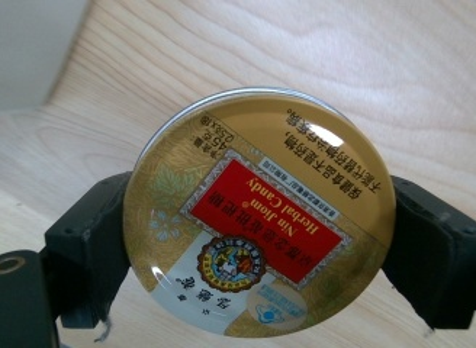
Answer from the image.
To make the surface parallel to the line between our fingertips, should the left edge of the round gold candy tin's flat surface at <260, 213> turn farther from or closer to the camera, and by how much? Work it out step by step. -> Normal (right, down, forward): [0.03, 0.26, -0.97]
Line between the fingertips: [1.00, 0.01, 0.04]
Result: turn it closer to the camera by 1°
